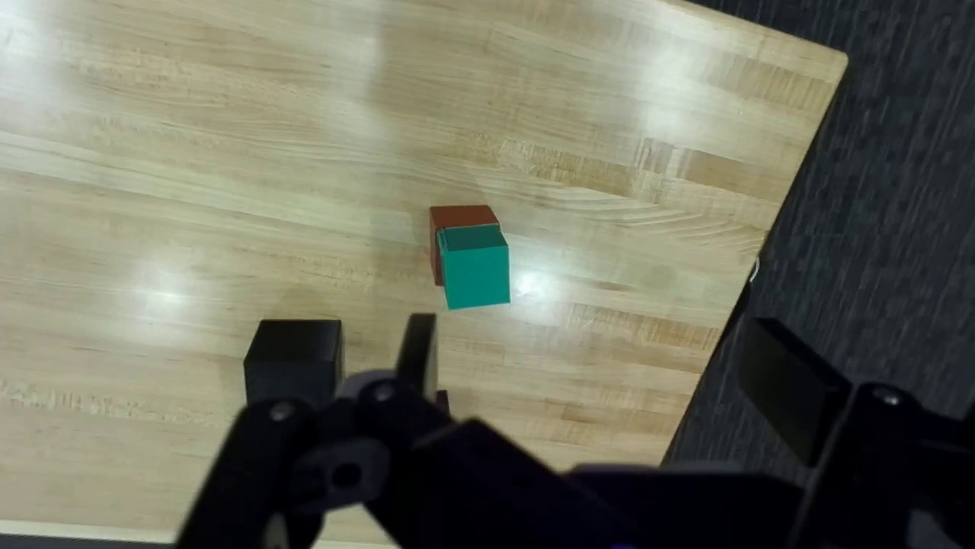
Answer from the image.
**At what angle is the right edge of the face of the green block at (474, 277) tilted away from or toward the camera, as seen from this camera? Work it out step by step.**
Normal (right, down, forward): x=0.05, y=0.24, z=-0.97
Result: away from the camera by 2°

